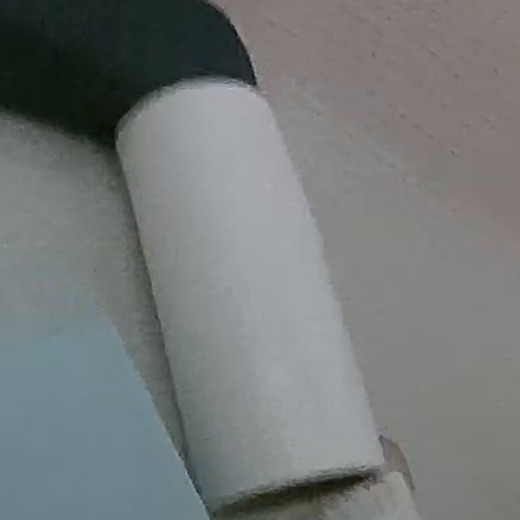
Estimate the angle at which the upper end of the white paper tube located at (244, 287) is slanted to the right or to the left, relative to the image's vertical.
13 degrees to the left
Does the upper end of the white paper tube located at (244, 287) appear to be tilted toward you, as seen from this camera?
no
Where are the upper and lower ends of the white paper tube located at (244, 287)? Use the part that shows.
(191, 79) and (288, 498)
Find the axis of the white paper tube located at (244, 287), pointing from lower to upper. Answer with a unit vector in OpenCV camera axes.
[-0.21, -0.89, 0.40]
